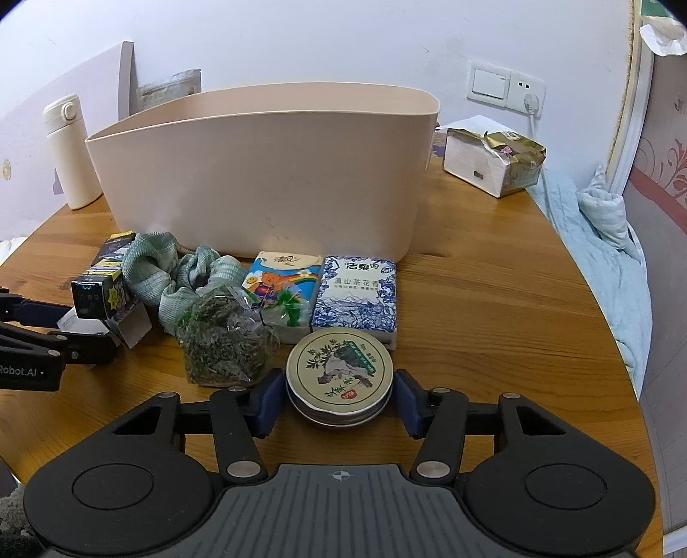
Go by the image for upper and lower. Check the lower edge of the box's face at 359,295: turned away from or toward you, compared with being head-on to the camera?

Toward

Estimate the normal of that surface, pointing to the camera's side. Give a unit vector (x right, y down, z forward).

(0.03, -0.75, -0.66)

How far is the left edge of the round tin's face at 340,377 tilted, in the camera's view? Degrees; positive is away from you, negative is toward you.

2

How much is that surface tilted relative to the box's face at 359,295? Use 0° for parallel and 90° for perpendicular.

3°

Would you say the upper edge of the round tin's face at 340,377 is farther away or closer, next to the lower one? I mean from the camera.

Farther away

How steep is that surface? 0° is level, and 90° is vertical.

4°

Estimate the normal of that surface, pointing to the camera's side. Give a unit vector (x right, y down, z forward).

(-0.02, -0.73, -0.69)

